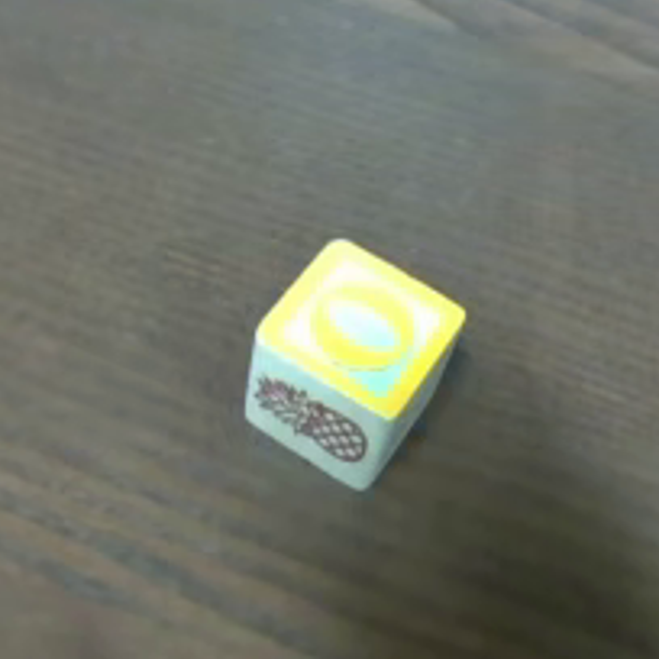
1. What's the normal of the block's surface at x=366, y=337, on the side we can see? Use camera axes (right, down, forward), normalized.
[0.13, -0.54, -0.83]
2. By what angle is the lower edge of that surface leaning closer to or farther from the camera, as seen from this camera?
closer to the camera by 33 degrees
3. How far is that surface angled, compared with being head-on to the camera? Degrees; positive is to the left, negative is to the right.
-11
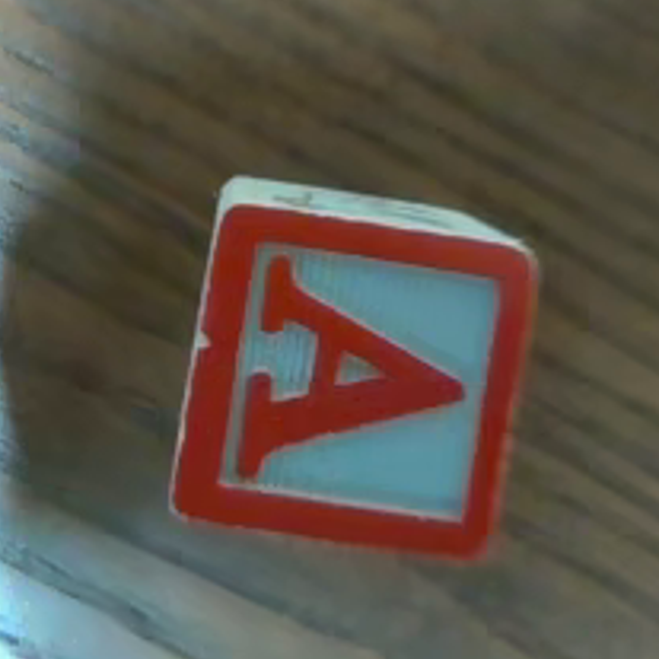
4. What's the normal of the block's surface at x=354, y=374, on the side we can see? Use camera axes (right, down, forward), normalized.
[0.10, 0.26, -0.96]
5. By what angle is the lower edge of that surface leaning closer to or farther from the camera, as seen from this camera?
farther from the camera by 17 degrees
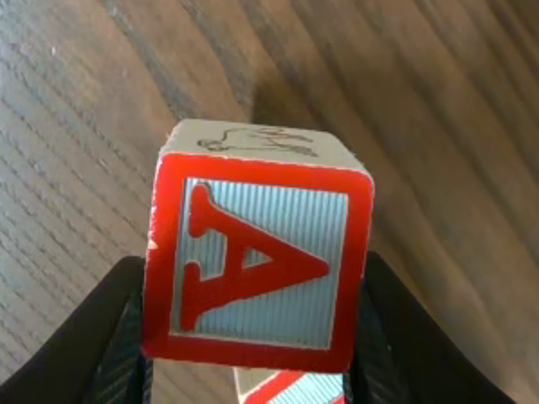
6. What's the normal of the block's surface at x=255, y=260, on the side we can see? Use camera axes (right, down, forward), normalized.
[0.00, 0.26, -0.97]
